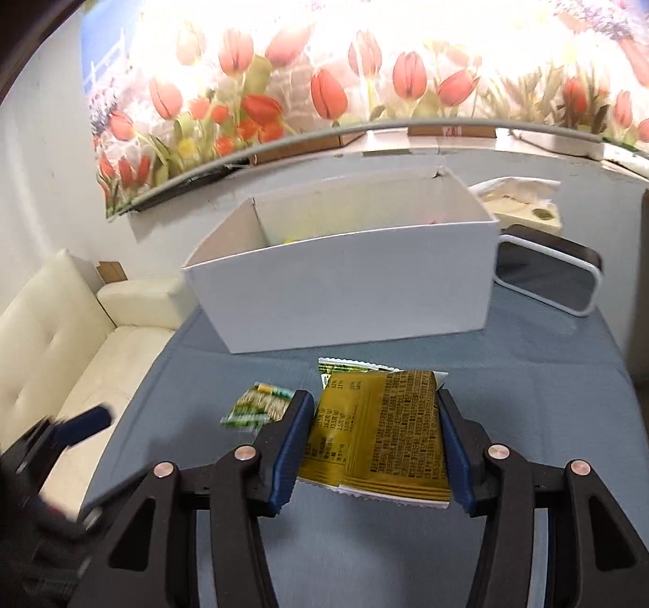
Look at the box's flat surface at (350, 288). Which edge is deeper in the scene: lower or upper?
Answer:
The lower edge
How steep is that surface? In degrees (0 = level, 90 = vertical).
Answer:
90 degrees
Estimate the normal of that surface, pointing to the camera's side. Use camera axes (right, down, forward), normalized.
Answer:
x=-0.11, y=0.64, z=-0.76
